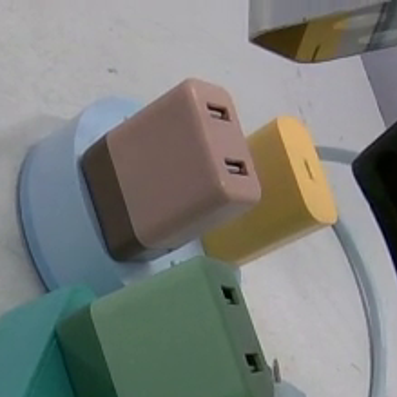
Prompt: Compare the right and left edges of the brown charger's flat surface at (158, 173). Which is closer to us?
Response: right

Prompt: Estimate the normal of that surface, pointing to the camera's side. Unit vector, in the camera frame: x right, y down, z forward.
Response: (-0.50, -0.07, -0.87)

